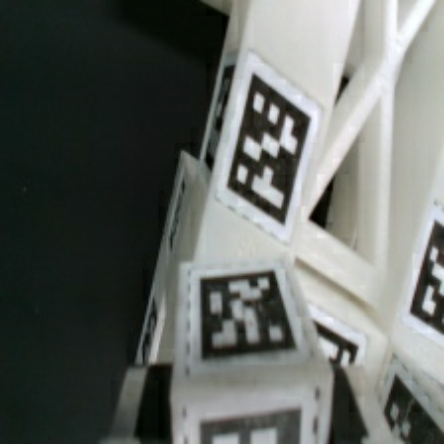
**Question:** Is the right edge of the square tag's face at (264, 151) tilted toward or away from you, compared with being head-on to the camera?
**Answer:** away from me

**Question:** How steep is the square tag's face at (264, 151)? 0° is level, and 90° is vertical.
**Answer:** 4°

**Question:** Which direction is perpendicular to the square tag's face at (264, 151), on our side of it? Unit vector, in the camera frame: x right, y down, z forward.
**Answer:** x=0.13, y=0.22, z=-0.97

